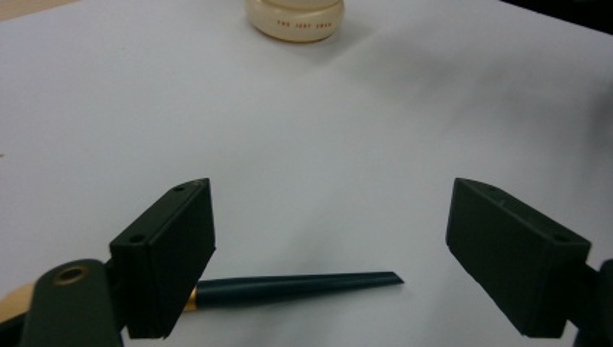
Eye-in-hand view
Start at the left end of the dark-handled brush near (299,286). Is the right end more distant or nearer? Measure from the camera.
More distant.
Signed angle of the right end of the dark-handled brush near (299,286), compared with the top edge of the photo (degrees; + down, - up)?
-5
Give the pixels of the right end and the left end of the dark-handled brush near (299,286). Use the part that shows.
(401,277) and (193,296)
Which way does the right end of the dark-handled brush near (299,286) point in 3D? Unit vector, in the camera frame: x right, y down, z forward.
x=0.98, y=-0.02, z=0.20
